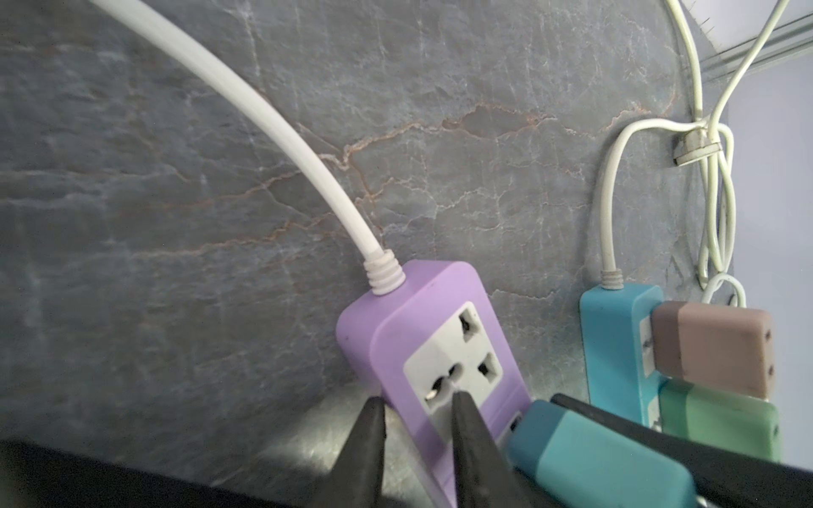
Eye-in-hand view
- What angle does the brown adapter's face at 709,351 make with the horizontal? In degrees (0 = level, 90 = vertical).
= 90°.
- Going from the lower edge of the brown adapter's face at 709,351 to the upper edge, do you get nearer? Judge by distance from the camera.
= Yes.
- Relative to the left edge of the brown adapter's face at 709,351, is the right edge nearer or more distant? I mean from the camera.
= Nearer.
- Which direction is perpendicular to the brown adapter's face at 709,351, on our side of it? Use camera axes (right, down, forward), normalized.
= [-0.85, 0.18, -0.49]
